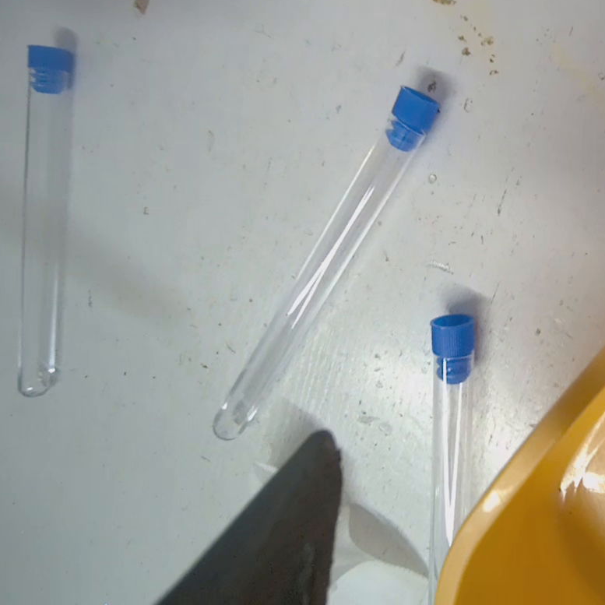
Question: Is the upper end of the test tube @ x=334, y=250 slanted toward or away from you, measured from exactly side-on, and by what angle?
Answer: 30 degrees toward me

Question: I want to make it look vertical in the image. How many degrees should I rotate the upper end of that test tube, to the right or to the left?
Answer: turn it 31 degrees to the left

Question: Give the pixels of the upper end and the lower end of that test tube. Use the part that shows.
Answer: x=427, y=94 and x=223, y=439

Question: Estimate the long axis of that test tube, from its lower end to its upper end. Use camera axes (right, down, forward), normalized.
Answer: [0.43, -0.73, -0.53]

